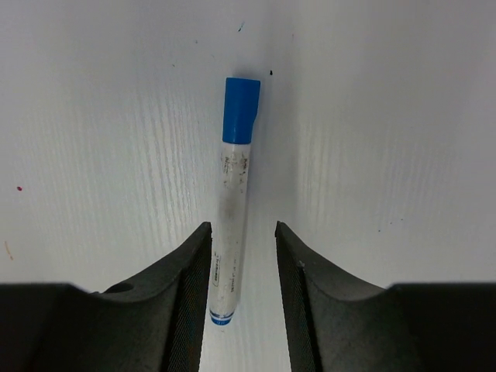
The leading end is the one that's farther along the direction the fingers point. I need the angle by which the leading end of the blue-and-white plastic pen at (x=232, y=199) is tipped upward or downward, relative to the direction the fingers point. 59 degrees up
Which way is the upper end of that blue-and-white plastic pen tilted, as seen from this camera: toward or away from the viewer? toward
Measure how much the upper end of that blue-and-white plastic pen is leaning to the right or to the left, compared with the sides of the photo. 5 degrees right
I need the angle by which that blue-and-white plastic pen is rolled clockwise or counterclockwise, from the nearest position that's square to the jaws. 7 degrees CW
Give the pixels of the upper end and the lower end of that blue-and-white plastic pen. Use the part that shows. (x=243, y=78) and (x=221, y=325)
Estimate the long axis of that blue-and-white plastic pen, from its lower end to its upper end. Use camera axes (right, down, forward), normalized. x=0.10, y=-0.94, z=-0.32
